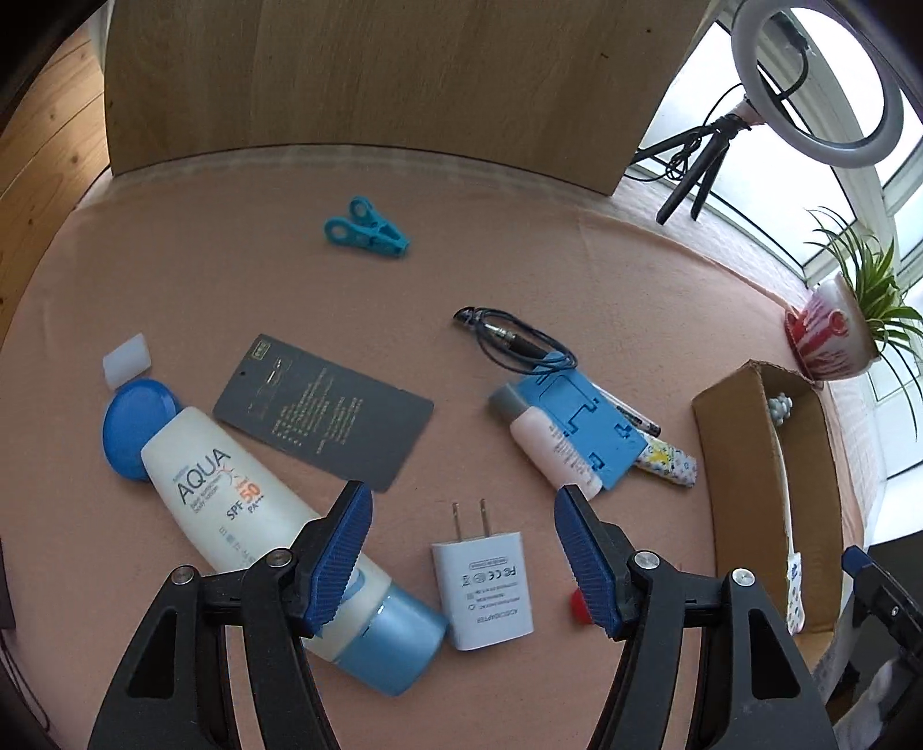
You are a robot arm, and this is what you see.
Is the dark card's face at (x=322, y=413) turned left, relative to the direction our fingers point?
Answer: no
